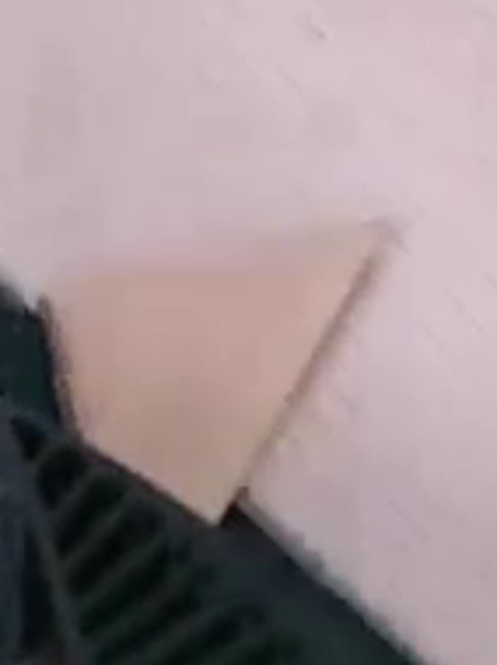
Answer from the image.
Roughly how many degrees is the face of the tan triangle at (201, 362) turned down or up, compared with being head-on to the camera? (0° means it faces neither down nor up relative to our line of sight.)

0°

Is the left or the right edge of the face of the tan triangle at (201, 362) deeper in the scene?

the right edge

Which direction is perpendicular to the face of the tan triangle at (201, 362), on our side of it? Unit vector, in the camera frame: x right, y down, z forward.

x=0.27, y=-0.02, z=-0.96

